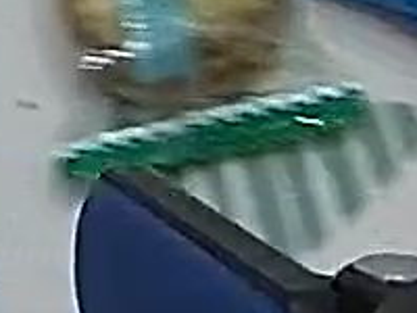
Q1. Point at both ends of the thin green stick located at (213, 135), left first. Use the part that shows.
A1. (55, 162) and (370, 104)

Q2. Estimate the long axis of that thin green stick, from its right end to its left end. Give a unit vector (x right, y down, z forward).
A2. [-0.97, 0.16, -0.16]

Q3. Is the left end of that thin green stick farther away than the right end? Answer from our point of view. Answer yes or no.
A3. no

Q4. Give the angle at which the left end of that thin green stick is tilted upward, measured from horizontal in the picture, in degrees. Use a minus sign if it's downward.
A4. -10

